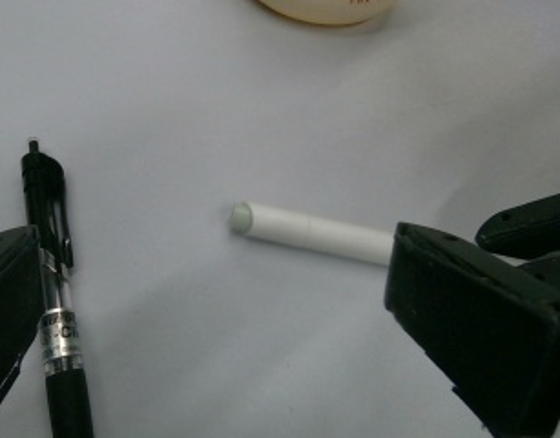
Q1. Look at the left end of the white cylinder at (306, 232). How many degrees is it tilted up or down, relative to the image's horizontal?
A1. 12° up

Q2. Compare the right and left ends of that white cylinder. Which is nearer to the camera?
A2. left

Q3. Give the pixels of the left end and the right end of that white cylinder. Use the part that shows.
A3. (231, 216) and (392, 249)

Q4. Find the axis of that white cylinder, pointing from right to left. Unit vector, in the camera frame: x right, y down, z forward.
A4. [-0.96, -0.20, -0.20]

